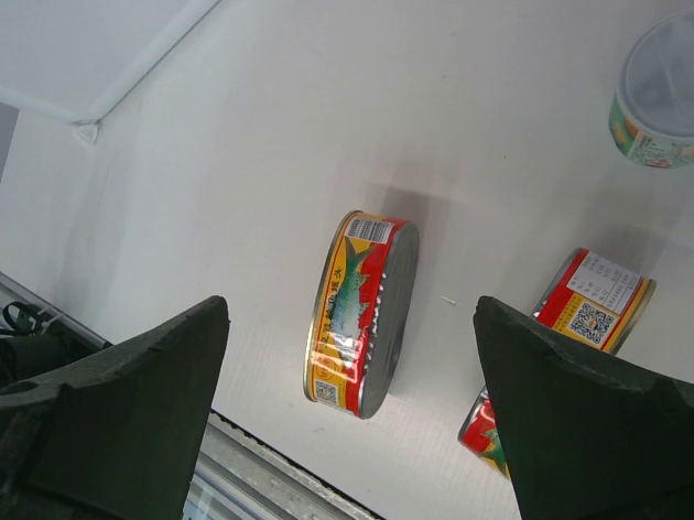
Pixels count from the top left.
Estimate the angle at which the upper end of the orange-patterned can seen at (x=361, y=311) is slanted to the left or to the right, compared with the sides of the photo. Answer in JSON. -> {"direction": "right", "degrees": 11}
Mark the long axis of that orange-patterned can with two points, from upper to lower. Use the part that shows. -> (x=380, y=215) and (x=341, y=413)
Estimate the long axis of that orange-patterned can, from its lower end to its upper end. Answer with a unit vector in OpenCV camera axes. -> (0.20, -0.98, -0.02)
